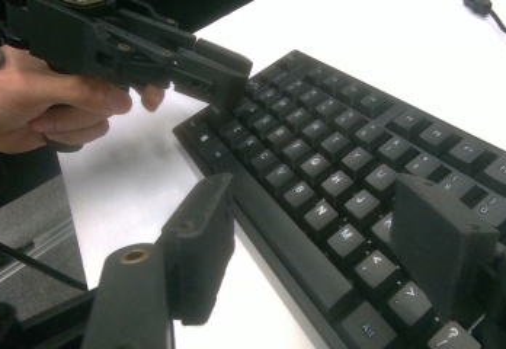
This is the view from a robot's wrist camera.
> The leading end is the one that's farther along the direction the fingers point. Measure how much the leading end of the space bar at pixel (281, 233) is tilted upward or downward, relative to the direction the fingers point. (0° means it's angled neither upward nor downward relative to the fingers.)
Upward by 22°.
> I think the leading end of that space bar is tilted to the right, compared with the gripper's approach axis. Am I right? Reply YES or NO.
NO
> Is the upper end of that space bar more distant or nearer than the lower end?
More distant.
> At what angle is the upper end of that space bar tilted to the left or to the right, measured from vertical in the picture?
To the left by 39°.
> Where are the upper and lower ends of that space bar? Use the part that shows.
(224, 161) and (343, 310)
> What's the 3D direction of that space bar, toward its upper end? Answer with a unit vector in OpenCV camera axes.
[-0.46, -0.54, 0.70]
